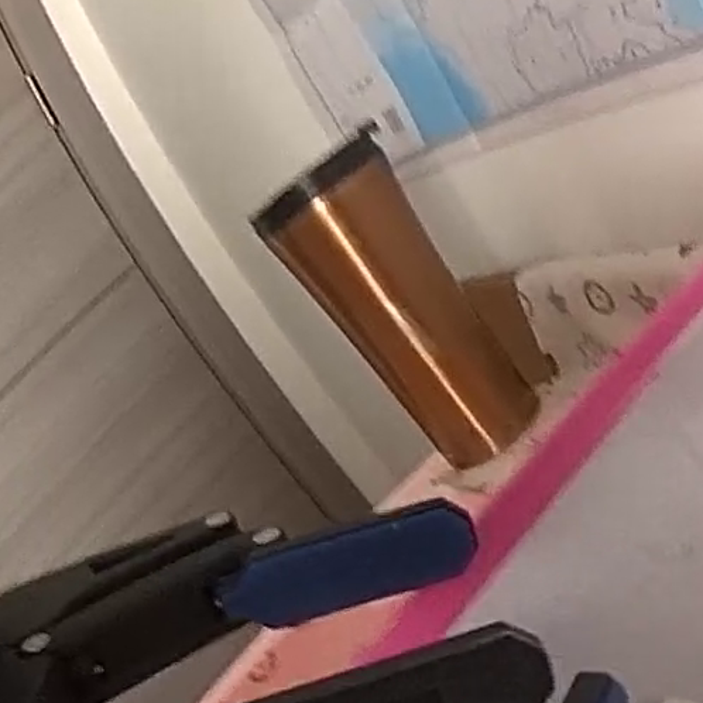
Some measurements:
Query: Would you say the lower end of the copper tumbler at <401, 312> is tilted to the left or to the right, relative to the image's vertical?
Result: To the right.
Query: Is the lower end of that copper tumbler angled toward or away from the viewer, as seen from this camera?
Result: Away from the viewer.
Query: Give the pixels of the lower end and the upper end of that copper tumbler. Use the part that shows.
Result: <502, 449> and <306, 172>
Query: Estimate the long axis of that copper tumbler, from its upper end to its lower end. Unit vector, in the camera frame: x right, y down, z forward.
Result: x=0.60, y=0.76, z=0.26
